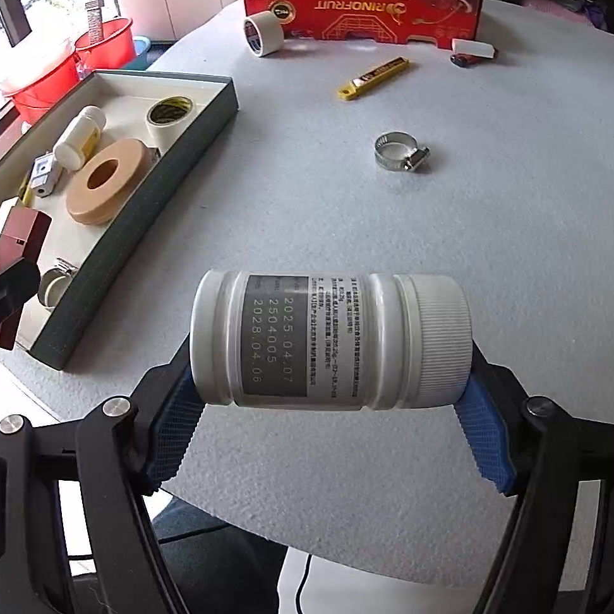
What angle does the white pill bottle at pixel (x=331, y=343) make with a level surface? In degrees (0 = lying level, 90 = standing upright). 5°
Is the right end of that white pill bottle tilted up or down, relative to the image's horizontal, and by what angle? 1° down
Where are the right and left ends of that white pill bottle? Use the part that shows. (x=472, y=340) and (x=190, y=336)
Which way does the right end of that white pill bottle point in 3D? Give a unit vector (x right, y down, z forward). [1.00, 0.02, -0.01]
